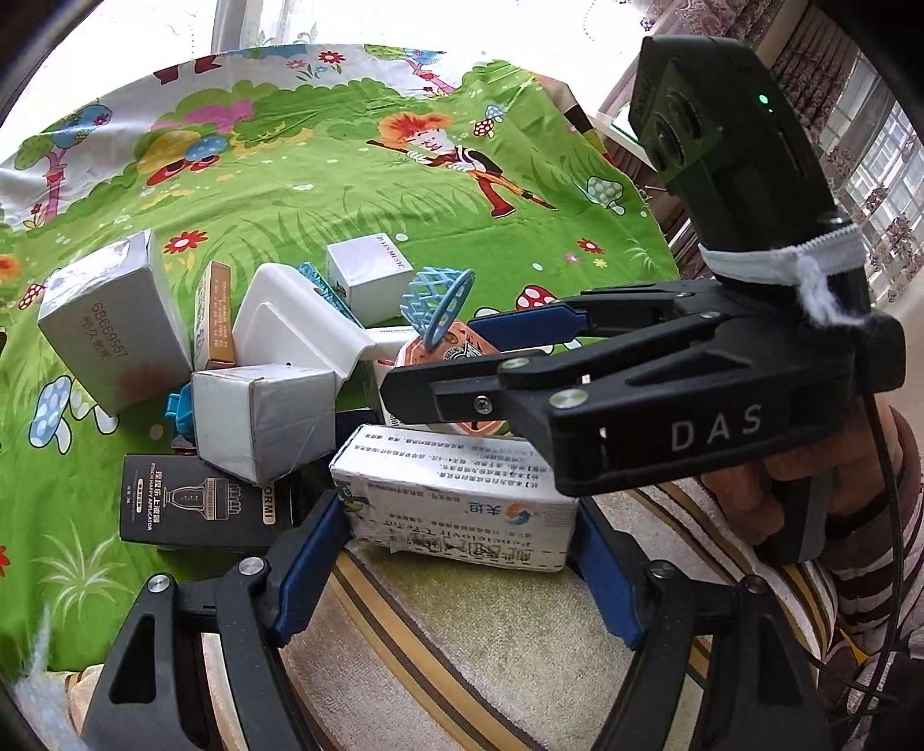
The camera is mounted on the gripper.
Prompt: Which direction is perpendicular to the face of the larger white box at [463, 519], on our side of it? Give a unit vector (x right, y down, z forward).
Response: [-0.18, 0.42, -0.89]

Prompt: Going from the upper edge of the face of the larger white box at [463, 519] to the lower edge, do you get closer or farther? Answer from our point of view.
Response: Farther.

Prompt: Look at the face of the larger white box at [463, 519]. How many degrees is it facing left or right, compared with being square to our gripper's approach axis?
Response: Left by 12°.

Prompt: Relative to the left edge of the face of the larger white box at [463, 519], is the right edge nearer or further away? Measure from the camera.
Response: Nearer.

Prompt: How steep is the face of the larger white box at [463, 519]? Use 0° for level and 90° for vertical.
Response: 64°.

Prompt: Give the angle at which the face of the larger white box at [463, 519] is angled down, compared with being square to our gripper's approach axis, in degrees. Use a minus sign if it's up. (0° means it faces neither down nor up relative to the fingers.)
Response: 14

